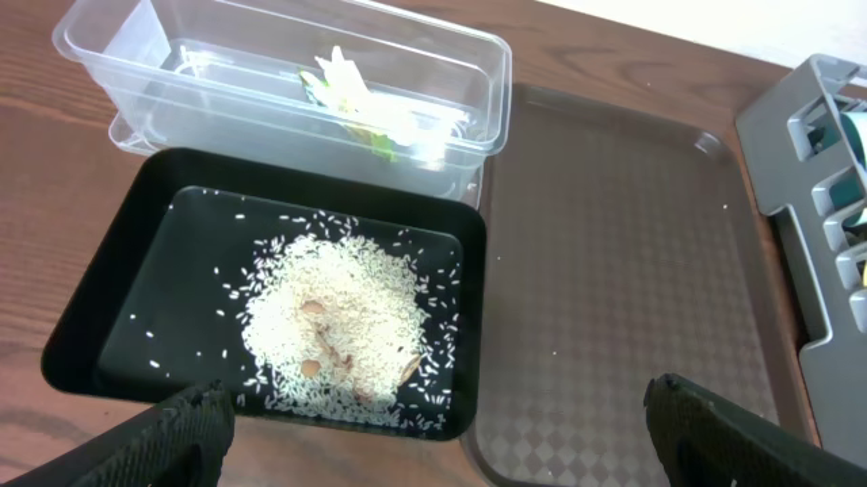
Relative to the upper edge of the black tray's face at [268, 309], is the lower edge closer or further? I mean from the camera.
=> closer
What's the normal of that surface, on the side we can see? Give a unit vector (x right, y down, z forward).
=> [0.19, -0.45, -0.87]
